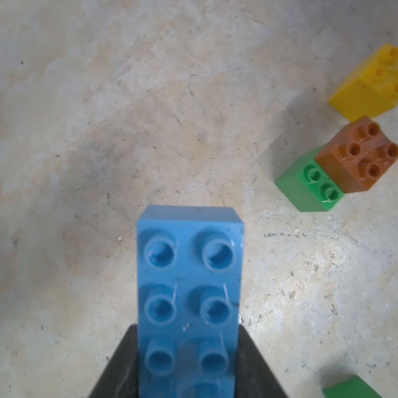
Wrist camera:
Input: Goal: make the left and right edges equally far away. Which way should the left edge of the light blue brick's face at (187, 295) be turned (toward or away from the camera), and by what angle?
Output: Turn it away from the camera by 2°
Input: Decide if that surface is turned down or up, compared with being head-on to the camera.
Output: Down
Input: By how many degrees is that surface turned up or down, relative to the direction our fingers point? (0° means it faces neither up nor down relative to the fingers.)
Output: Up by 21°
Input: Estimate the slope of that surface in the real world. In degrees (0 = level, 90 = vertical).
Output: 10°
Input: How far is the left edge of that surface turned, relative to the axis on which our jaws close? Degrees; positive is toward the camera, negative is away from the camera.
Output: 0
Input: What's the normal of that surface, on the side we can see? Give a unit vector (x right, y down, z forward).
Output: (0.09, 0.13, -0.99)
